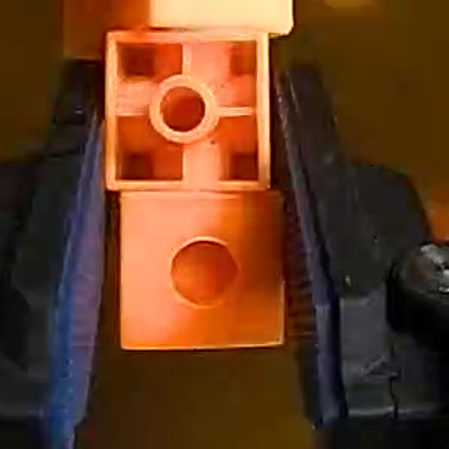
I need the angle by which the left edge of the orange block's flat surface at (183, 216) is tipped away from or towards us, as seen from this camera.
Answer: 4 degrees towards us.
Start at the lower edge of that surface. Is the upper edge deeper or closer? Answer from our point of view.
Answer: Closer.
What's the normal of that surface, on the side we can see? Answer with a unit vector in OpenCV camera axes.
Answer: x=0.11, y=0.15, z=-0.98
